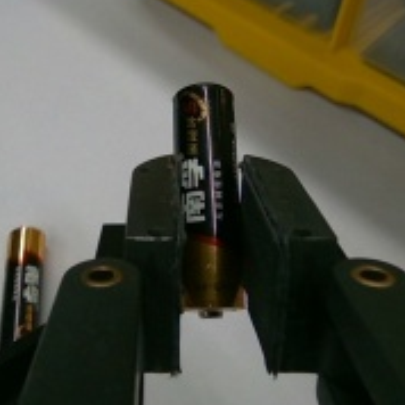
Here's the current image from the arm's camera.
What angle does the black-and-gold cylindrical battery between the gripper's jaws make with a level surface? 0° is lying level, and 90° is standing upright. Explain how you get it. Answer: Ends: lower (216, 315); upper (203, 84)
Axis, upper to lower (right, down, forward): x=0.05, y=0.98, z=-0.20
Up: x=0.03, y=-0.57, z=-0.82
Result: 23 deg.
